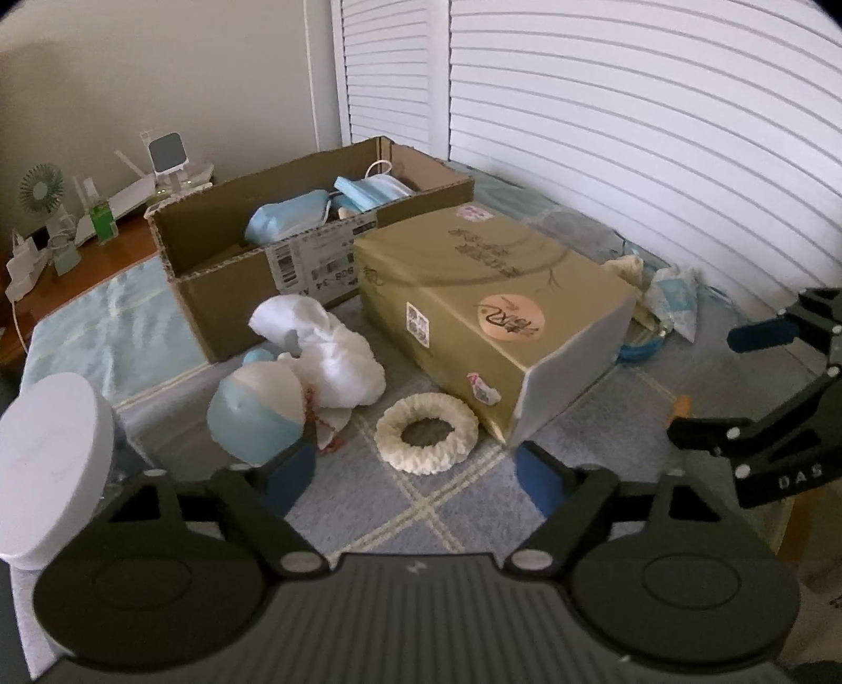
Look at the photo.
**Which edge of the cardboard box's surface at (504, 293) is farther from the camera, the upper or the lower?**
The upper edge.

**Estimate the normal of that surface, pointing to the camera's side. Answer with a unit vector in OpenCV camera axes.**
(-0.02, -0.71, -0.70)

